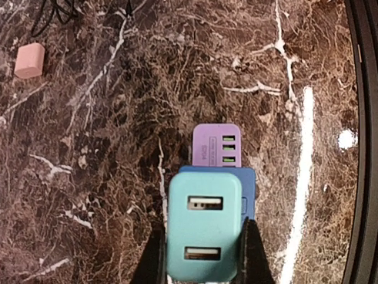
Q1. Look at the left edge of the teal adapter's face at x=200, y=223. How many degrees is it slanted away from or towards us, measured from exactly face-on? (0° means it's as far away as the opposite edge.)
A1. 1° away

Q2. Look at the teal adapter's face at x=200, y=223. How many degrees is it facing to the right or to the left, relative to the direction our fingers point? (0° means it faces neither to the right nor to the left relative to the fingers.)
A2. 7° left

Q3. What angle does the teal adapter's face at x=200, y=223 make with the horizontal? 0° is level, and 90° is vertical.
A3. 2°

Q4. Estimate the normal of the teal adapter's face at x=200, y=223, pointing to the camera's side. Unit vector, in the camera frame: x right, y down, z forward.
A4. [-0.06, -0.18, -0.98]

